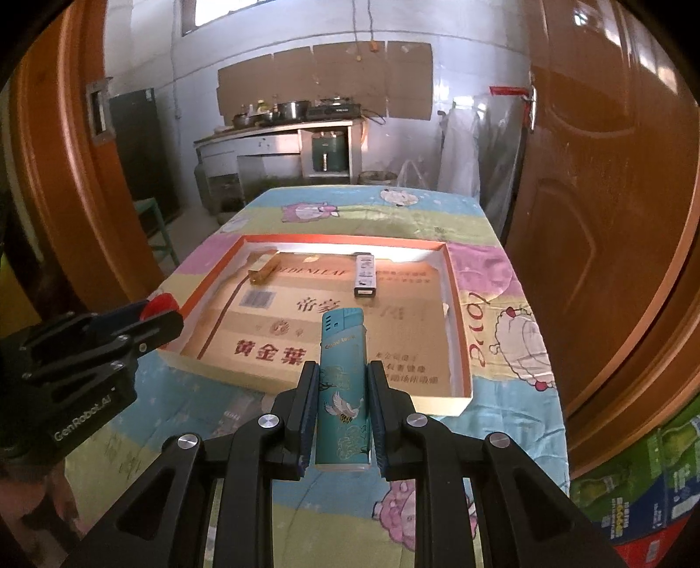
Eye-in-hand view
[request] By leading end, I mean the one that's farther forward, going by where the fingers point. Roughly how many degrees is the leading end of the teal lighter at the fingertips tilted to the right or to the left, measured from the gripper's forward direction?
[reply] 0 degrees
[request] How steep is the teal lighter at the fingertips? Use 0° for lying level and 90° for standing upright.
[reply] 4 degrees
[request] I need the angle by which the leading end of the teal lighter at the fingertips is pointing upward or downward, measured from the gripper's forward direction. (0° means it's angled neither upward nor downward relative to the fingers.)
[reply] up by 31 degrees
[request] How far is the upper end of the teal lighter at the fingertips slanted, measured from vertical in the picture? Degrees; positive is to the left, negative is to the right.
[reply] 0
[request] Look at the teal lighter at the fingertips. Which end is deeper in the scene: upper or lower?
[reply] upper
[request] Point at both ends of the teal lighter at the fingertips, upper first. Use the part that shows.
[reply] (x=343, y=307) and (x=342, y=465)
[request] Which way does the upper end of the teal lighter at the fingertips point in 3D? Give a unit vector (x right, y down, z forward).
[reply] (-0.01, -0.68, 0.74)
